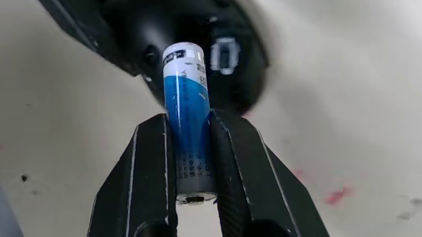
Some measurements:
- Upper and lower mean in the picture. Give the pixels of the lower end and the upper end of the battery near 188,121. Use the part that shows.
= 197,203 and 180,42
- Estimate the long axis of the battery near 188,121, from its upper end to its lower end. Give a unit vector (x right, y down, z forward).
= x=0.12, y=0.82, z=-0.56
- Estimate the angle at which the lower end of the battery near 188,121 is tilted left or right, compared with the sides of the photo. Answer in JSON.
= {"direction": "right", "degrees": 6}
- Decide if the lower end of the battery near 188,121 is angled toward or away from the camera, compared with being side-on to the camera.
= toward
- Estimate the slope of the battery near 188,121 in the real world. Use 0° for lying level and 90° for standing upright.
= 23°
